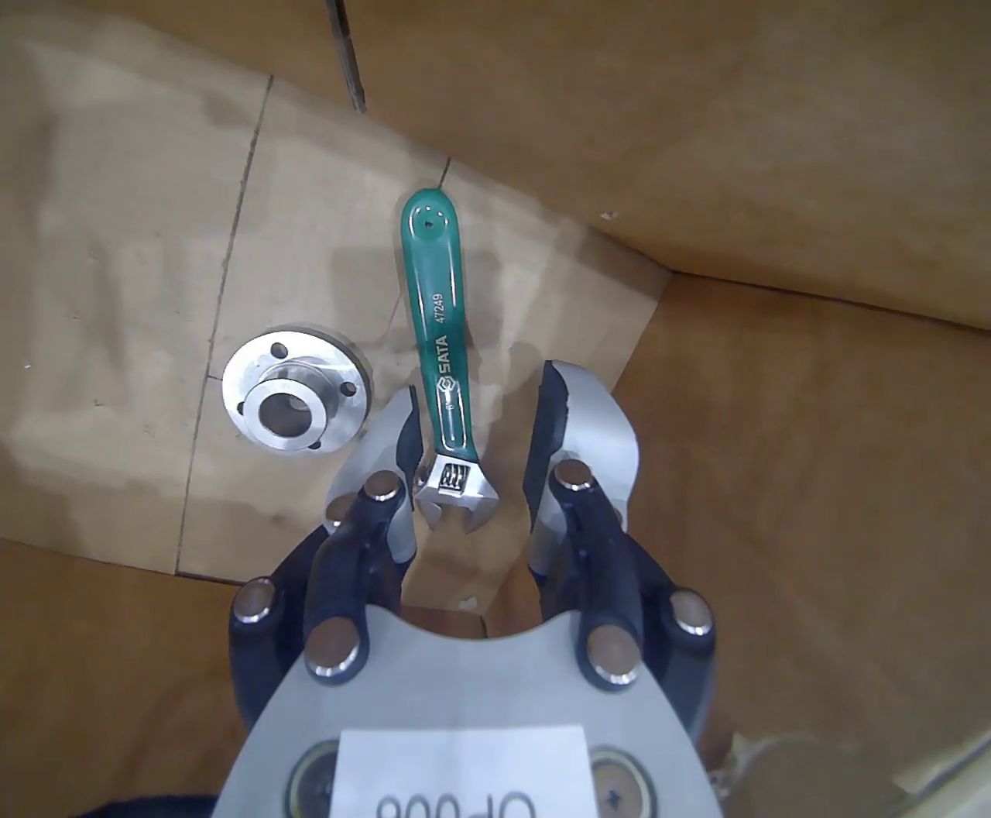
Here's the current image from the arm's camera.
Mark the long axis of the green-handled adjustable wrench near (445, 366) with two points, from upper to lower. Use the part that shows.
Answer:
(429, 189) and (460, 532)
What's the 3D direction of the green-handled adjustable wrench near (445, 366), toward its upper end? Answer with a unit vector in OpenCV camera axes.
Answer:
[-0.03, -0.89, -0.45]
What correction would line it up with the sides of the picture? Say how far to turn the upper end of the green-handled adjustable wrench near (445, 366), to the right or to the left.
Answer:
turn it to the right by 5°
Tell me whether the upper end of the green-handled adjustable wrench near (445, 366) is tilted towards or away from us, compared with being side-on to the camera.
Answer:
towards us
